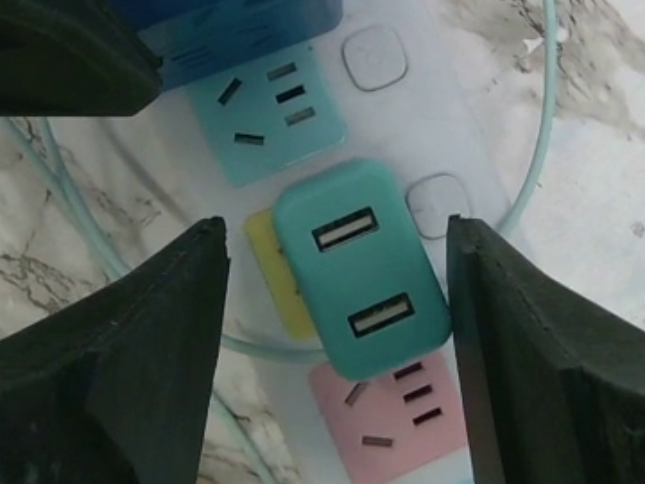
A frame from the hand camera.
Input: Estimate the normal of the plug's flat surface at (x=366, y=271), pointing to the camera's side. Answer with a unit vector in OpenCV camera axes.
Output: (-0.01, 0.13, -0.99)
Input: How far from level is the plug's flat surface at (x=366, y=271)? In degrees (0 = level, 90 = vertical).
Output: 3°
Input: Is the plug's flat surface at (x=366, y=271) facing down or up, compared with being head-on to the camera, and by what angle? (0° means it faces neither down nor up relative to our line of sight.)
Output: down by 10°
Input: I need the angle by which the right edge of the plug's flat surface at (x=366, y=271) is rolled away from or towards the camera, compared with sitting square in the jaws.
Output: away by 3°
